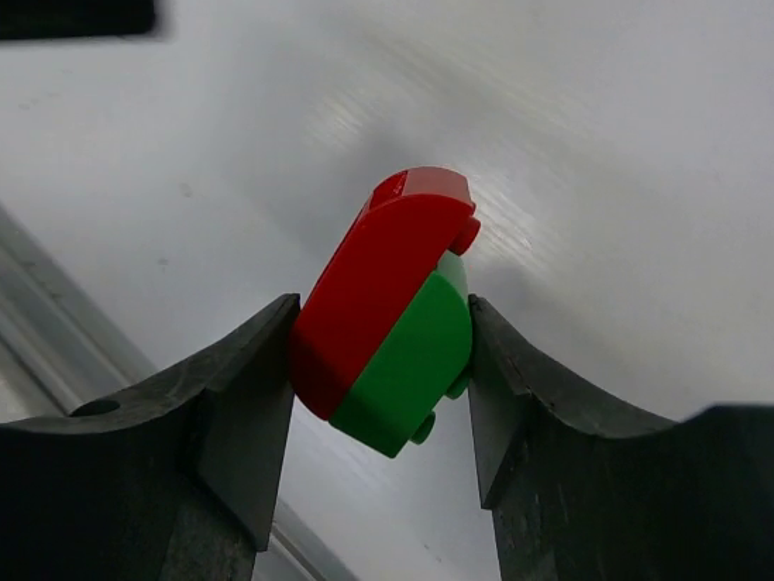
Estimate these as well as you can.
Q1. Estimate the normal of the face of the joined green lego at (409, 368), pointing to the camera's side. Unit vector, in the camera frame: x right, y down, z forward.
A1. x=-0.07, y=0.35, z=-0.93

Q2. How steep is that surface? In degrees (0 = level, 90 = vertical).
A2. 25 degrees

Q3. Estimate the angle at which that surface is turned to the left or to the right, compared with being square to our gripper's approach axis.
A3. 2 degrees to the left

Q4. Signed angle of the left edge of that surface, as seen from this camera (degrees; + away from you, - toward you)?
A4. 2

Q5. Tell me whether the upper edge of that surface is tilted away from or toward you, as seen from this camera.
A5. toward me

